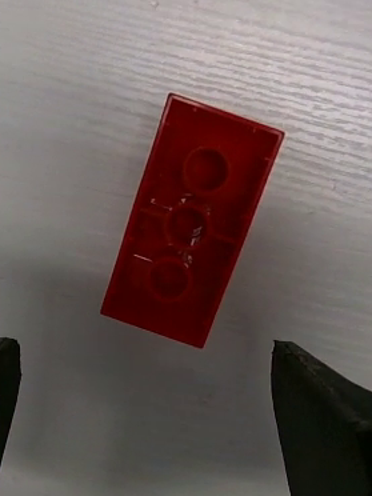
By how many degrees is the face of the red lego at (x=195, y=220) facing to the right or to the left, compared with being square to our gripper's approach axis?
3° to the left

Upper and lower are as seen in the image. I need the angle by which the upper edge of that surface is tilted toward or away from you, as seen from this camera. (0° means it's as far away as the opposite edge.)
11° toward me

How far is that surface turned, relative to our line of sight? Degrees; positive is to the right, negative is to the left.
0

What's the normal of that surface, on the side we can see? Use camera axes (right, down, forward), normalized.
(-0.01, 0.23, -0.97)

